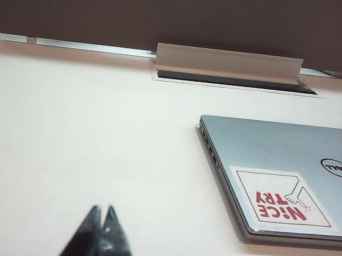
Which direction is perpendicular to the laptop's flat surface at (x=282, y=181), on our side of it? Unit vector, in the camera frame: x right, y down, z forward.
(0.18, -0.84, -0.51)

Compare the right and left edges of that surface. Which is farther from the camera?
The right edge.

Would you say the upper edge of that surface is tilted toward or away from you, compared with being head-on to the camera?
Away from me.

